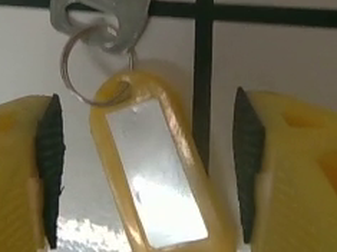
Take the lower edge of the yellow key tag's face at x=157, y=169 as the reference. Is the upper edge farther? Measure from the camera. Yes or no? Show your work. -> Normal (right, down, forward): [-0.29, 0.22, -0.93]
Result: no
